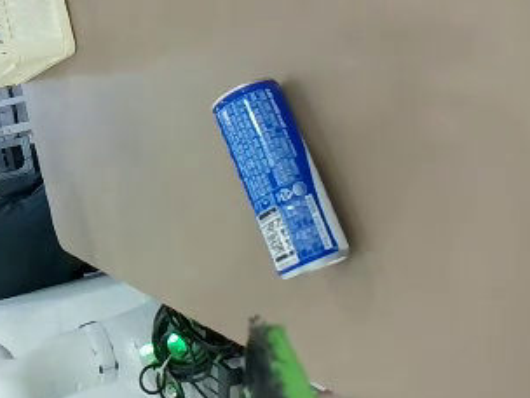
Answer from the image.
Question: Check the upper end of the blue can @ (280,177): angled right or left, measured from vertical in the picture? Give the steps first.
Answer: Ends: upper (241,86); lower (316,270)
Result: left

